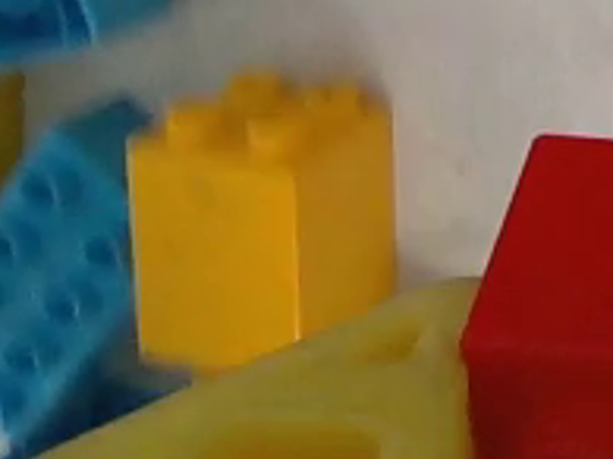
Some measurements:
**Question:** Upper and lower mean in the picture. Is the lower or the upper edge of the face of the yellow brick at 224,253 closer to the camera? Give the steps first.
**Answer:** Normal (right, down, forward): (-0.52, 0.41, -0.75)
Result: Upper.

